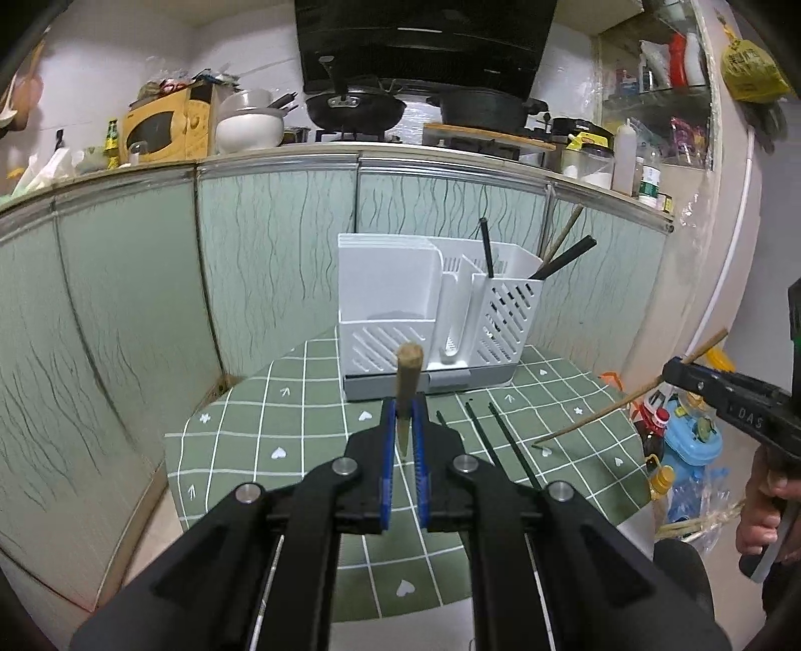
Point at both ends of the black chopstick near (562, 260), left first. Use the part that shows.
(530, 281) and (595, 239)
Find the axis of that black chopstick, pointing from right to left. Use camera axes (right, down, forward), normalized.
(-0.57, 0.43, 0.70)
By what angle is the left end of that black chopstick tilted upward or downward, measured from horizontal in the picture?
Downward by 33°.
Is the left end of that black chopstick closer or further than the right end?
Further.
